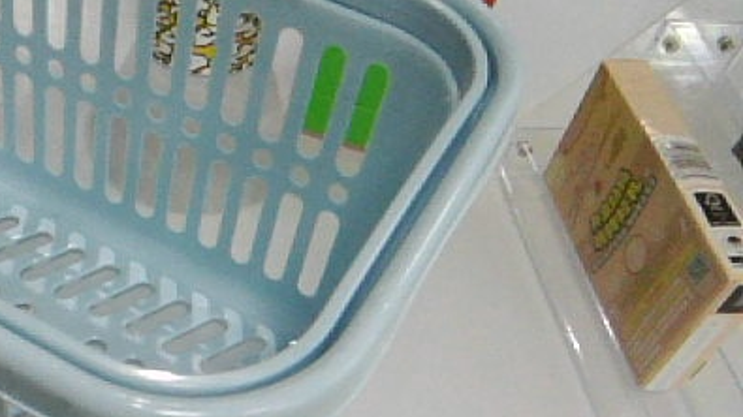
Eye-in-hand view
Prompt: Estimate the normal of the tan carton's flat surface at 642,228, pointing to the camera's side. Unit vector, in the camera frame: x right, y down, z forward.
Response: (-0.94, -0.02, -0.33)

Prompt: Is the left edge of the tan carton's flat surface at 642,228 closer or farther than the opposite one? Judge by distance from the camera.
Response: Farther.

